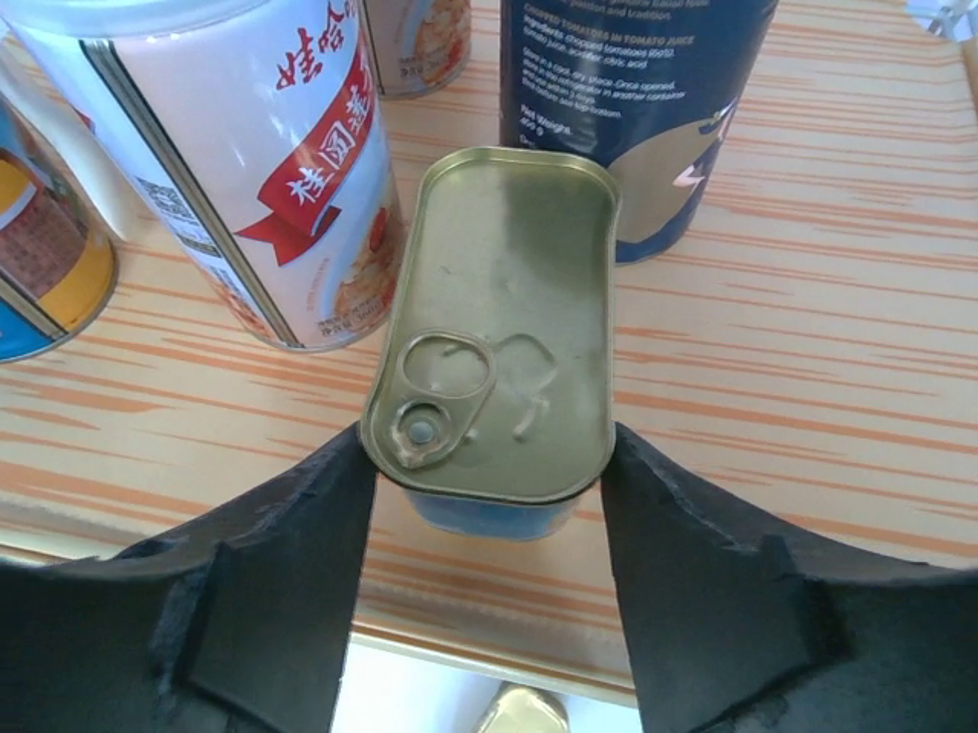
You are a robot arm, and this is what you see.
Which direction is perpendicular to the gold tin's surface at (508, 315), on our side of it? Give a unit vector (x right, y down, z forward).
(0.06, -0.47, -0.88)
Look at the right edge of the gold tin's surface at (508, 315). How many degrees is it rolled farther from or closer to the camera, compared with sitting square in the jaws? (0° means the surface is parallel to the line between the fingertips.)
farther by 3 degrees
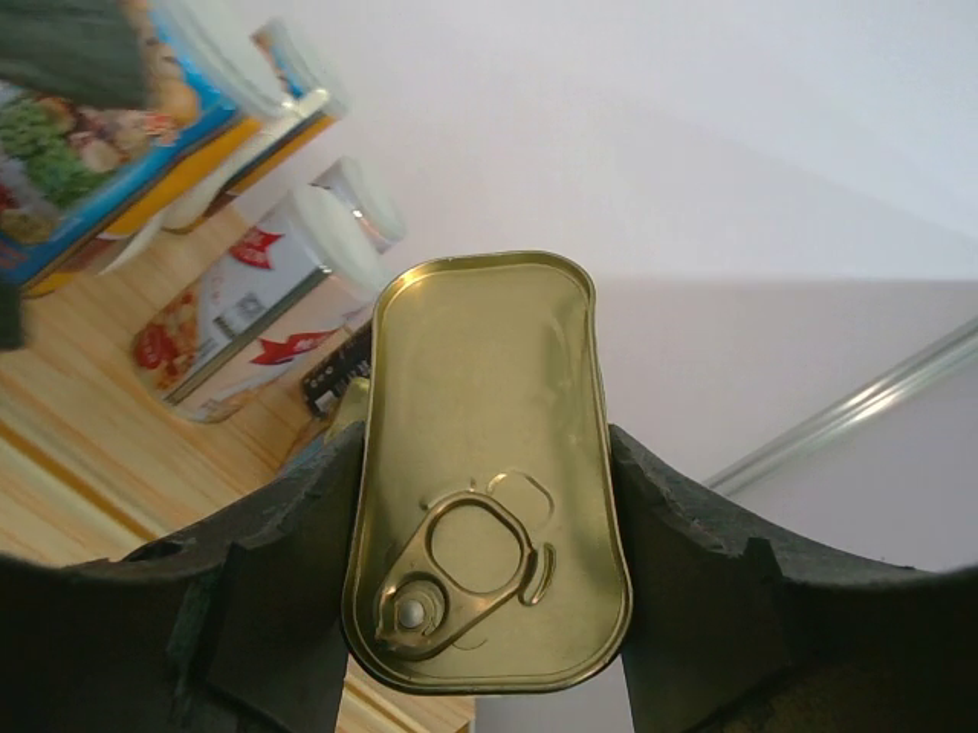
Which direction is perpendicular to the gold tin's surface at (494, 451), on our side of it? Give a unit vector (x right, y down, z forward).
(-0.12, -0.54, -0.84)
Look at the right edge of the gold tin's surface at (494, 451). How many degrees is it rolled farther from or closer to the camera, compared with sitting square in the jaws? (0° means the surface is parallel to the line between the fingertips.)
closer by 7 degrees
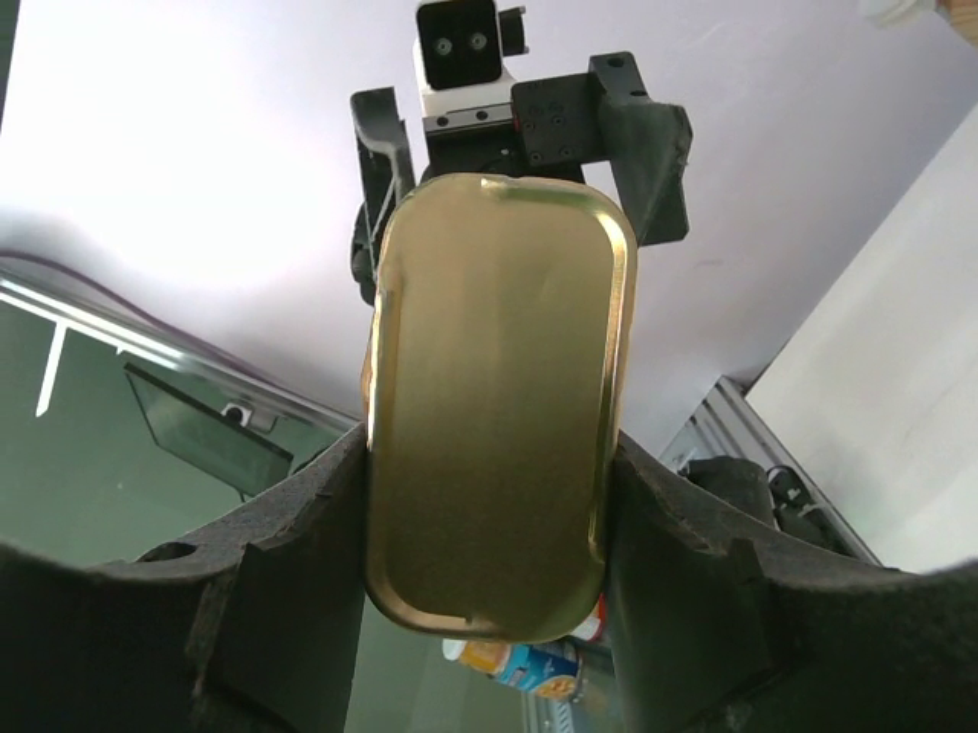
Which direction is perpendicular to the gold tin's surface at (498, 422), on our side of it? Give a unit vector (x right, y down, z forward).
(-0.02, 0.04, -1.00)
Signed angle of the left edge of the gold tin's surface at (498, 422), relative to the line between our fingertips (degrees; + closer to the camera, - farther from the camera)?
-1
